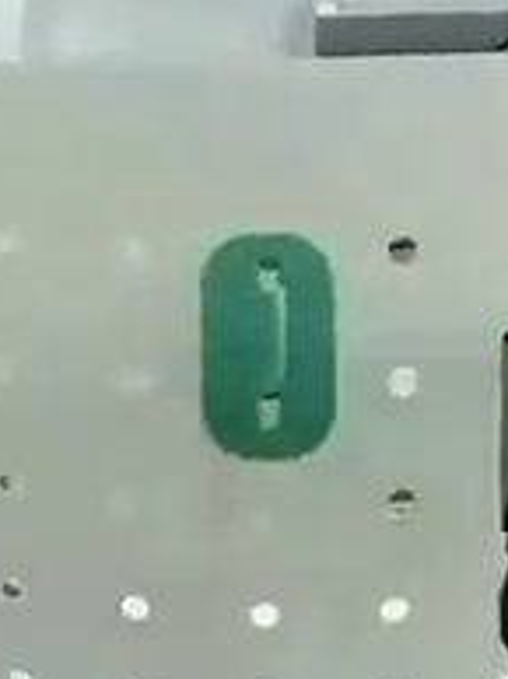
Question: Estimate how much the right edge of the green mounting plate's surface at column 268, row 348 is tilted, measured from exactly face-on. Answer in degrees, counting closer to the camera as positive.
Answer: 1

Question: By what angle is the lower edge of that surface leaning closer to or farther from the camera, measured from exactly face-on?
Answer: 6° farther from the camera

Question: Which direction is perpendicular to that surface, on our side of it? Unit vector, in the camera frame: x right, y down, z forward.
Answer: x=-0.04, y=0.10, z=-0.99

